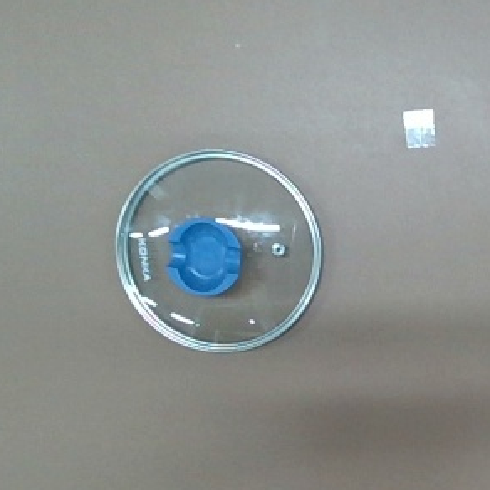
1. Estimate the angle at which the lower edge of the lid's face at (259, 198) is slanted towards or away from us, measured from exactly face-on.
0 deg.
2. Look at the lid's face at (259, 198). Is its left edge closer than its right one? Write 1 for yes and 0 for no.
0
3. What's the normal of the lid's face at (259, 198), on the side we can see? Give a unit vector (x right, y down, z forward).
x=-0.24, y=0.07, z=-0.97
